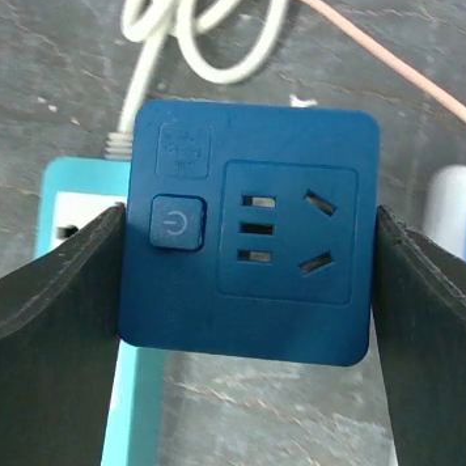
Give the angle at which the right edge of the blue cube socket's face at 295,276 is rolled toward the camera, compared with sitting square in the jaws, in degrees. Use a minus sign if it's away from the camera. 5
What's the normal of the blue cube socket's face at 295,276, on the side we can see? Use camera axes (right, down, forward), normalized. [-0.12, 0.04, -0.99]
